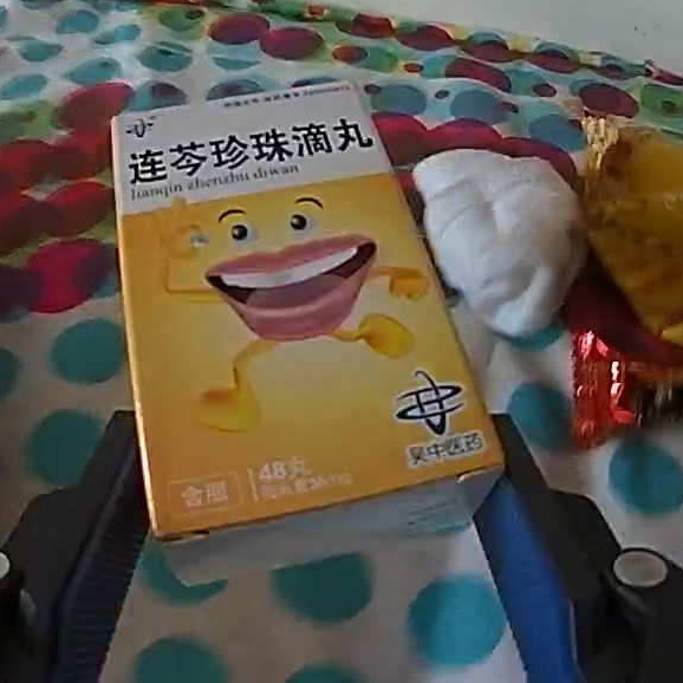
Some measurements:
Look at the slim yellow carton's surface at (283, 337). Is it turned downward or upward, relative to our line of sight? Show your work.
Normal (right, down, forward): (0.04, -0.49, -0.87)
Result: upward
